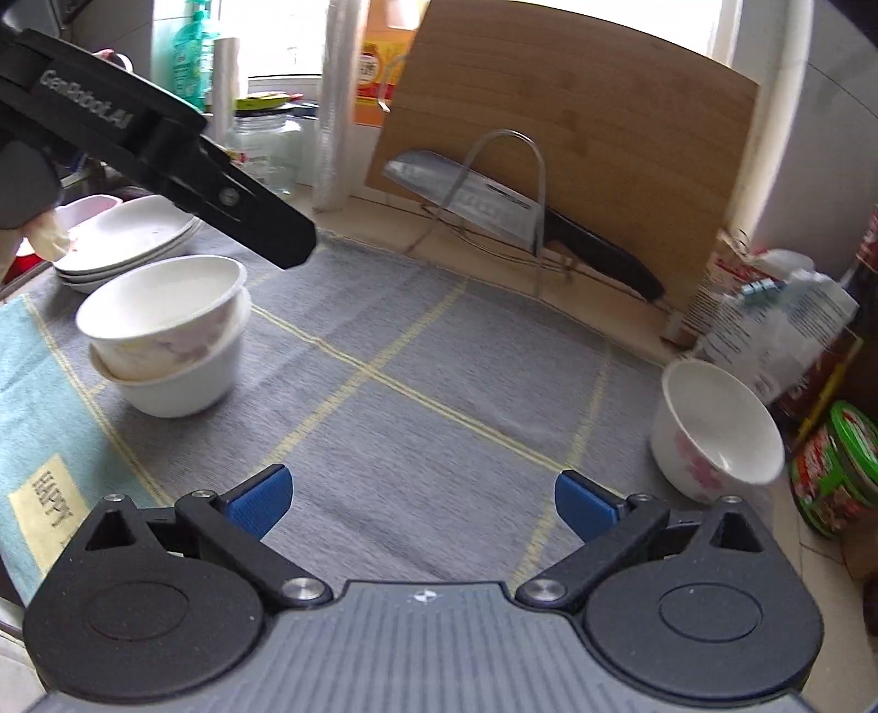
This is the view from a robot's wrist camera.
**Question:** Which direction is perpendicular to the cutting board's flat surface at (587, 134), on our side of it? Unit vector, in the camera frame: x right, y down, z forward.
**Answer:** x=-0.40, y=0.25, z=-0.88

